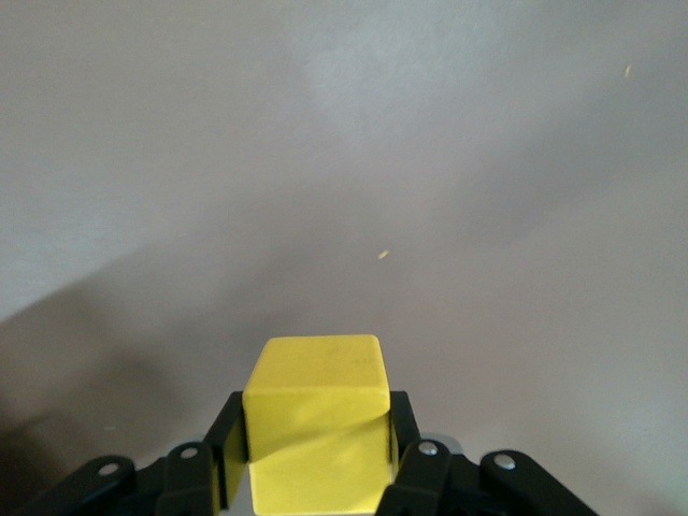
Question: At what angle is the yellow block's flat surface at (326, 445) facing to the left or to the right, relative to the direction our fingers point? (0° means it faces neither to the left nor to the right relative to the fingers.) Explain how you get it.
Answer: Normal (right, down, forward): (-0.05, 0.15, -0.99)
Fingers: (0.00, -0.11, 0.99)
Result: left by 3 degrees

